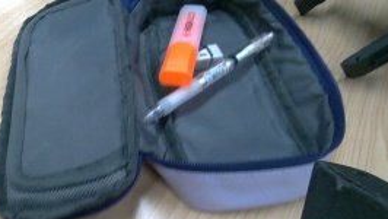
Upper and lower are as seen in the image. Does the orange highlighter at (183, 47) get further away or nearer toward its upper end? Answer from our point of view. Further away.
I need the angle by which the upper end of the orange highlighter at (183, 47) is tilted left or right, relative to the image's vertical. 15° right.
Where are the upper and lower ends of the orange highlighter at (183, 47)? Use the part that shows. (195, 4) and (172, 87)
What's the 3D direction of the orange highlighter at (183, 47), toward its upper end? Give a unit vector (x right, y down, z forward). [0.11, -0.64, 0.76]
